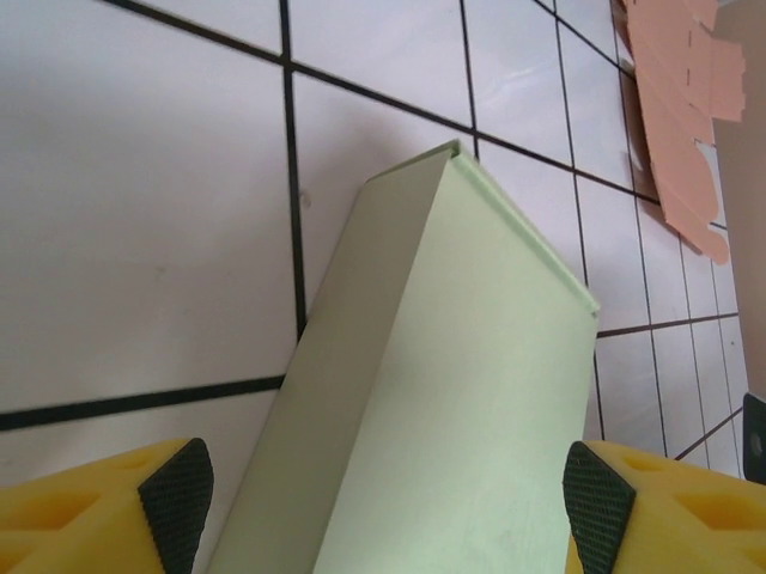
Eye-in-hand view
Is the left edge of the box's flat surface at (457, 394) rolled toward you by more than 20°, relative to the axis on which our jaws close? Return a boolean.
true
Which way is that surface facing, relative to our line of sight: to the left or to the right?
to the right
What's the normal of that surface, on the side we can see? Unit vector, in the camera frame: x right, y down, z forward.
x=0.69, y=-0.11, z=-0.72
